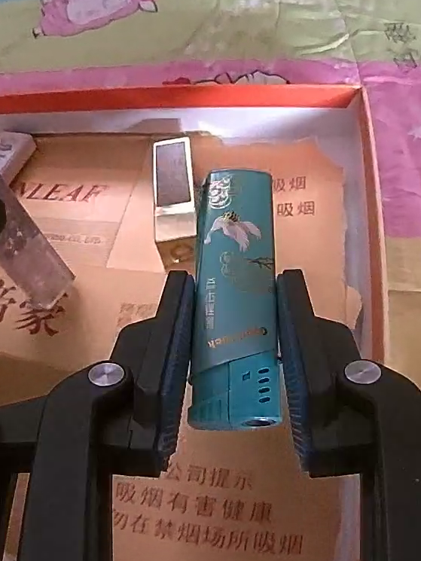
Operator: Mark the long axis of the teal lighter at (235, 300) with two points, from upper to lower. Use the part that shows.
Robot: (237, 168) and (234, 431)
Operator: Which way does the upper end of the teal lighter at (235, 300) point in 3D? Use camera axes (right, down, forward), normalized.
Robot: x=0.04, y=-0.91, z=0.41
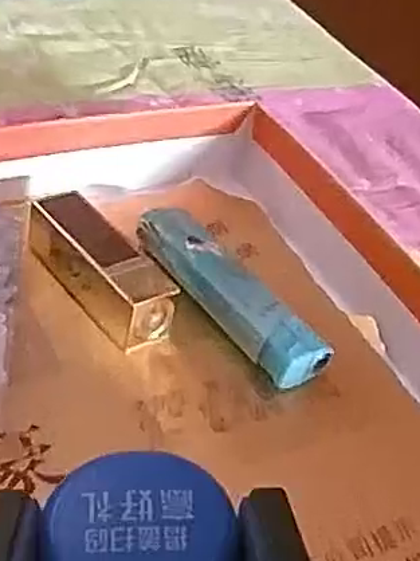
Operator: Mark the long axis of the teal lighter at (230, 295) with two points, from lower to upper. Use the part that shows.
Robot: (311, 382) and (148, 210)
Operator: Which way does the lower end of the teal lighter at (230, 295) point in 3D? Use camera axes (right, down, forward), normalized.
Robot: x=0.57, y=0.60, z=-0.55
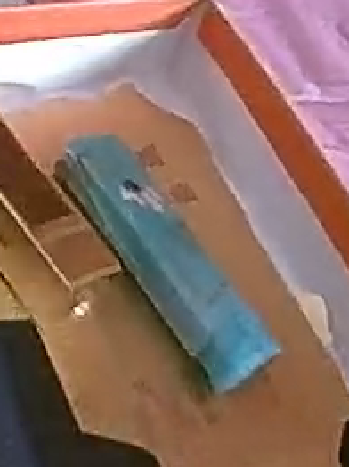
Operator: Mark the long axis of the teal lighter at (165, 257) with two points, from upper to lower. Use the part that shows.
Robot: (75, 139) and (253, 375)
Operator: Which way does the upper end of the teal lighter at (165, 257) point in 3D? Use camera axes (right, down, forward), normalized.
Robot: x=-0.58, y=-0.74, z=0.34
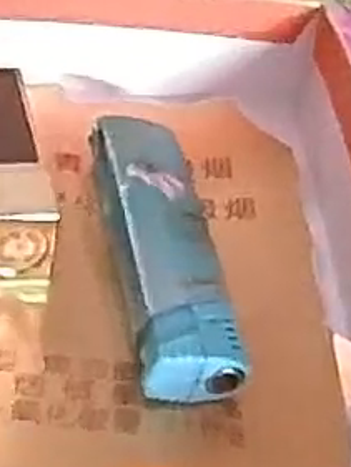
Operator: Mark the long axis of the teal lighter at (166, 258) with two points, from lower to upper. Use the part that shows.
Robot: (202, 407) and (123, 110)
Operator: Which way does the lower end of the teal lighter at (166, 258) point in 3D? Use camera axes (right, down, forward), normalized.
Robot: x=0.19, y=0.65, z=-0.73
